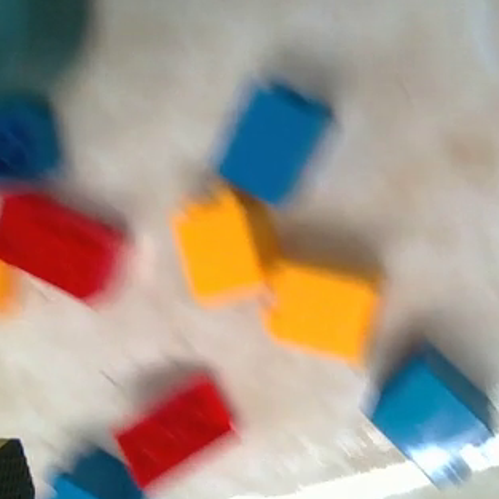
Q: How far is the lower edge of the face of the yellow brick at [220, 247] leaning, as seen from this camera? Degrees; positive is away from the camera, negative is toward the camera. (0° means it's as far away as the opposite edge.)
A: 10
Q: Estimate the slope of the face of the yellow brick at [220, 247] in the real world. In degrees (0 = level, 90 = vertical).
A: 2 degrees
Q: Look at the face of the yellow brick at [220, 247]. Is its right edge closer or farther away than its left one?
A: closer
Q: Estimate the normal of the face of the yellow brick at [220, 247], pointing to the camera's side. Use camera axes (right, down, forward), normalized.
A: (-0.36, 0.17, -0.92)
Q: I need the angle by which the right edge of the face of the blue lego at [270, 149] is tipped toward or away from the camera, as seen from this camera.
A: toward by 18 degrees
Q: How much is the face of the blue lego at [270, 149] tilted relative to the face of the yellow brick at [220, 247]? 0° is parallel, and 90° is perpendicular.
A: 3 degrees
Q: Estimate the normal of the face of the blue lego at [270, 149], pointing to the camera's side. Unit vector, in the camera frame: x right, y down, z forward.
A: (-0.34, 0.13, -0.93)
